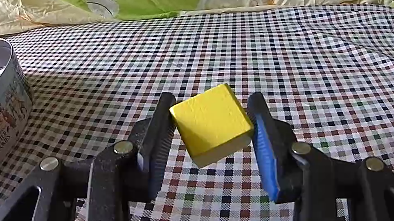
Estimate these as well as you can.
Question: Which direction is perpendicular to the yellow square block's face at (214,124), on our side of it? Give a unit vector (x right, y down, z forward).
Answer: [-0.15, -0.33, -0.93]

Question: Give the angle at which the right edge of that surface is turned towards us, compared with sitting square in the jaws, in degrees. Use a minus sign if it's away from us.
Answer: 6

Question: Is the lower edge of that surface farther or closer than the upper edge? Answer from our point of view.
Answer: closer

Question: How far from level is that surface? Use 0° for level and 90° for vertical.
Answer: 27 deg

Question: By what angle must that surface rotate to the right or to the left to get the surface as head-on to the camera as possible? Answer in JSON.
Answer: {"turn": "right", "degrees": 5}

